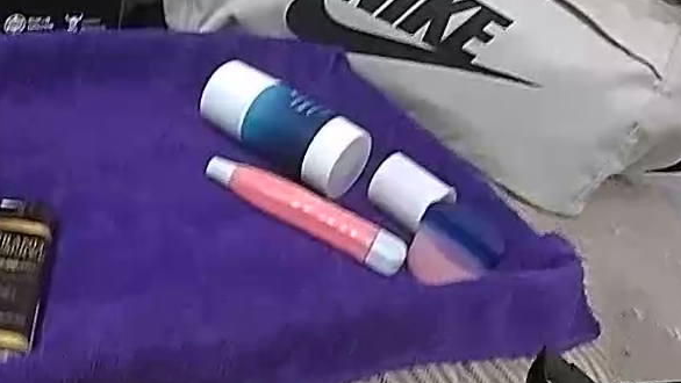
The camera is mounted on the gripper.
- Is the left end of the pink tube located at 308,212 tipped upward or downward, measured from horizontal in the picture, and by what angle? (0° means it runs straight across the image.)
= up by 26 deg
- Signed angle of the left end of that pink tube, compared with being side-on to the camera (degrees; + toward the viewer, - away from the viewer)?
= -6
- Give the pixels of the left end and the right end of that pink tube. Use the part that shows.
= 208,166 and 405,264
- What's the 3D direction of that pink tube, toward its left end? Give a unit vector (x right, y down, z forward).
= (-0.90, -0.43, 0.07)
